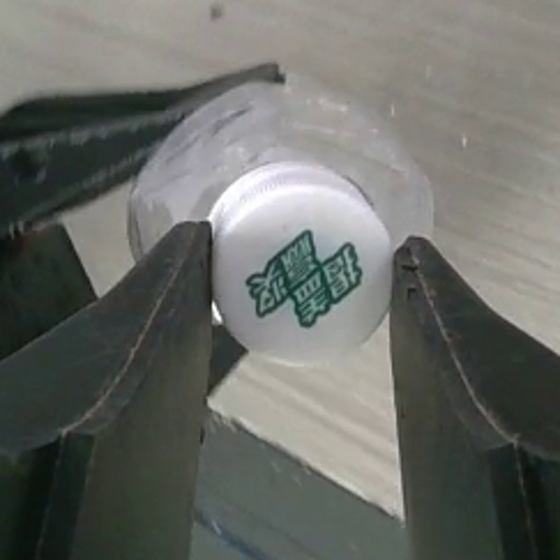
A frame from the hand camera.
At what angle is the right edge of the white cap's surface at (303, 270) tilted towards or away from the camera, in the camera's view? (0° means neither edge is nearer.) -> 6 deg away
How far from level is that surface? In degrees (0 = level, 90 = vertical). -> 38 deg
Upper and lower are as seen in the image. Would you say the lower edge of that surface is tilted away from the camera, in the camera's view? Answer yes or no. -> yes
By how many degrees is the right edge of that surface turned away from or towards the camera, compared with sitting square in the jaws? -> 7 deg away
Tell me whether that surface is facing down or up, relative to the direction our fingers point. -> up
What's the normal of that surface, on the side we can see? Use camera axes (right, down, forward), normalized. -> x=0.08, y=0.33, z=-0.94
